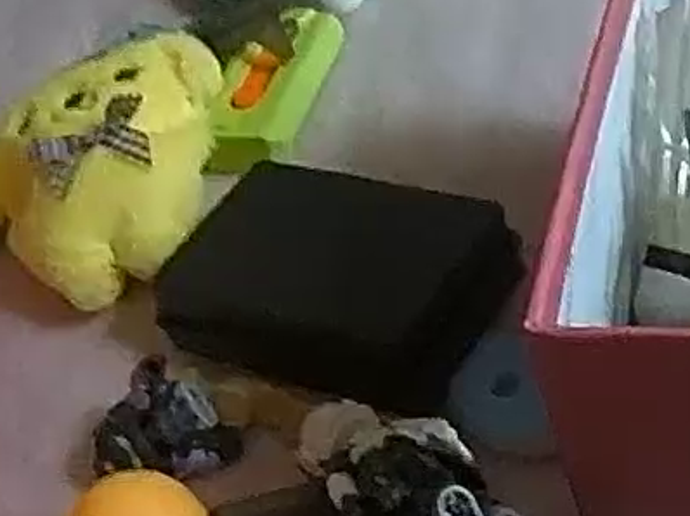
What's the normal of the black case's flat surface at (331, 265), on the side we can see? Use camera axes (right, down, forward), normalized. [-0.29, -0.73, -0.62]
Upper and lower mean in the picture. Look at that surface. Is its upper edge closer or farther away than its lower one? farther away
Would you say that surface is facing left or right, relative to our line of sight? left
